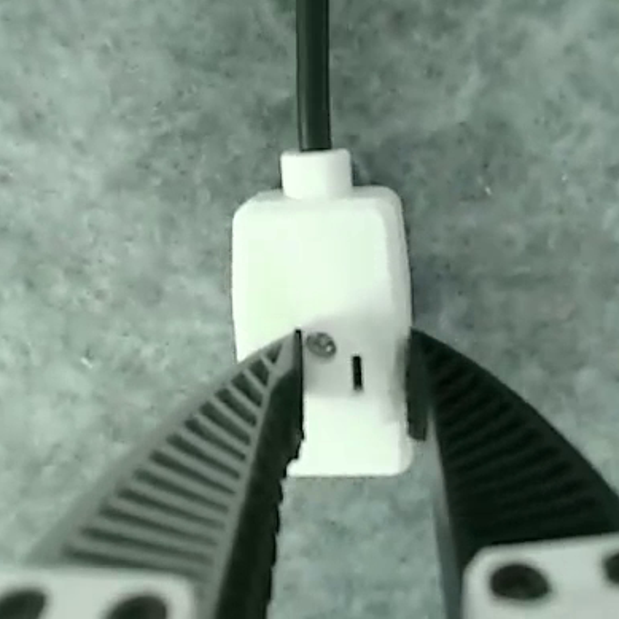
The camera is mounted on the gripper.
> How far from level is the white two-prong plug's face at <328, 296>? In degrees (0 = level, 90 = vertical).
11 deg.
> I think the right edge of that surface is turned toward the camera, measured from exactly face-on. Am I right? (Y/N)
Y
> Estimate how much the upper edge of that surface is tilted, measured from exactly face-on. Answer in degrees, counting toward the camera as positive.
18
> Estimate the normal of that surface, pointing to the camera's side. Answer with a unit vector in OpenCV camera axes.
(-0.29, 0.31, -0.90)
